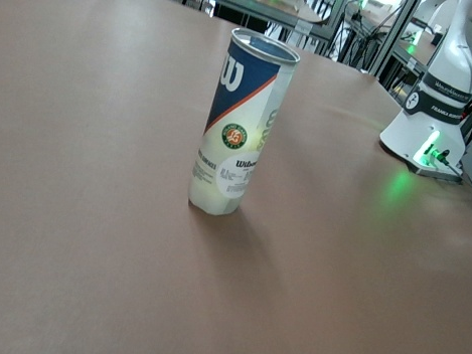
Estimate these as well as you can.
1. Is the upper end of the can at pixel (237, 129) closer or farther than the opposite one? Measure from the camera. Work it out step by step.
Ends: upper (270, 38); lower (206, 212)
Axis, lower to upper (right, down, forward): x=0.32, y=-0.80, z=-0.51
Result: Closer
